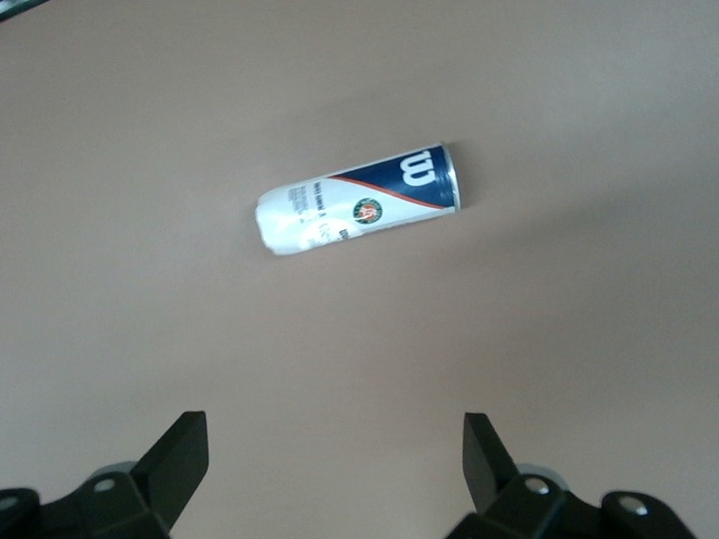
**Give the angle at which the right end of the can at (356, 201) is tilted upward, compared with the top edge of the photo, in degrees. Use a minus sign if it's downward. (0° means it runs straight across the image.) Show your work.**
Ends: right (454, 171); left (259, 231)
Result: 17

